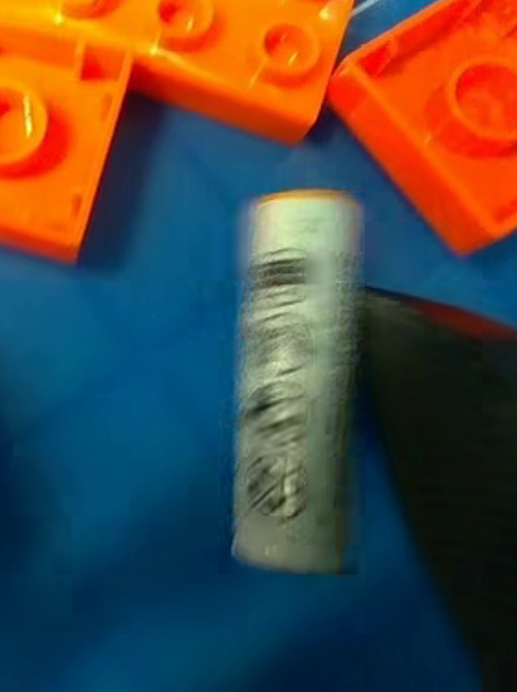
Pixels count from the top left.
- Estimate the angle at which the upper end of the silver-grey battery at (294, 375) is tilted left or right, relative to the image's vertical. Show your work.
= Ends: upper (301, 191); lower (286, 571)
Result: 2° right
